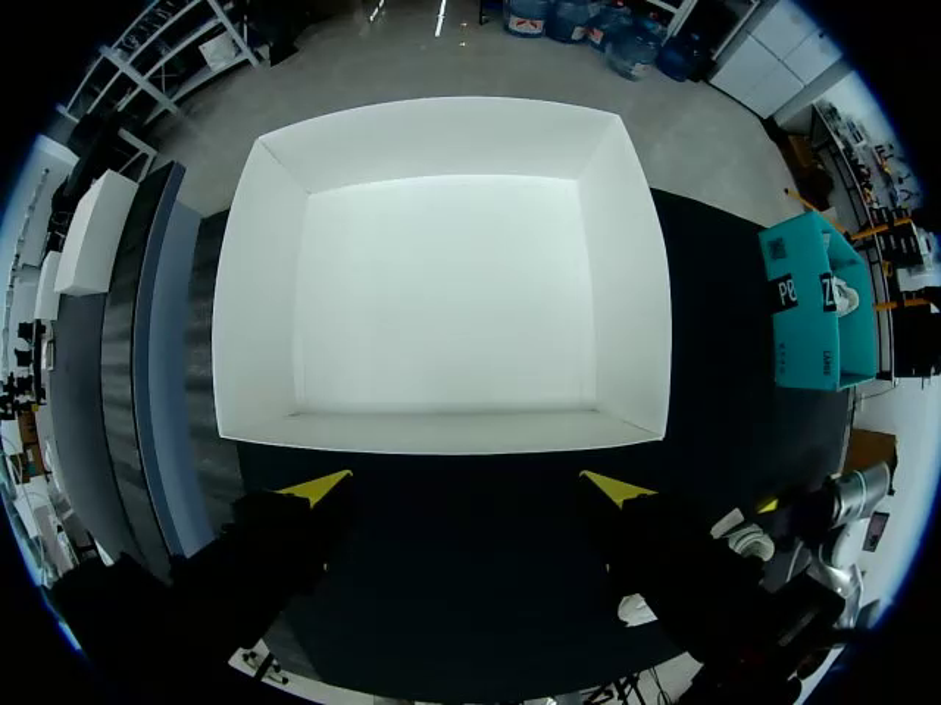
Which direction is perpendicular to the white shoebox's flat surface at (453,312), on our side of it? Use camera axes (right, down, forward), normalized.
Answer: x=0.01, y=-0.02, z=-1.00
